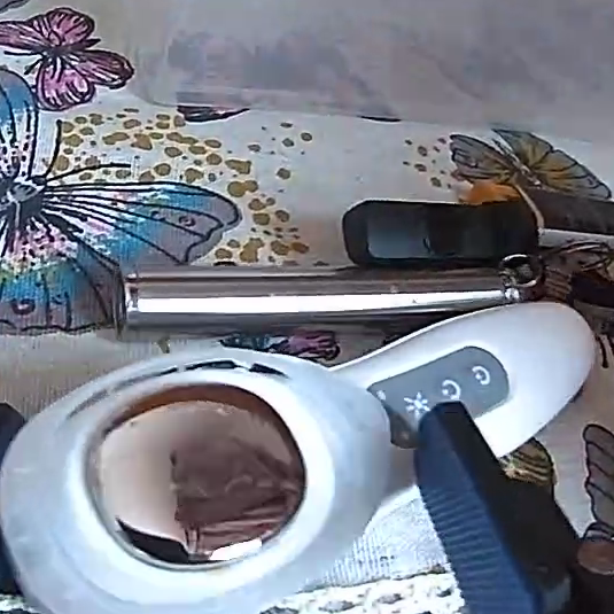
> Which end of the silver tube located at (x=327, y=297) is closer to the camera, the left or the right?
left
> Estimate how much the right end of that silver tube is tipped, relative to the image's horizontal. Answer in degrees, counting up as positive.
2
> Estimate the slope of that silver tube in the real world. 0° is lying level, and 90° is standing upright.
1 degree
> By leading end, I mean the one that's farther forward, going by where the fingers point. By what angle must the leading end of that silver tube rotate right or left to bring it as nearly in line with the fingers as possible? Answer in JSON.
{"turn": "left", "degrees": 73}
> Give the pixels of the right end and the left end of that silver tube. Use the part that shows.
(x=535, y=287) and (x=119, y=303)
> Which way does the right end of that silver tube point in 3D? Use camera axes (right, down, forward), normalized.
x=0.91, y=-0.04, z=0.42
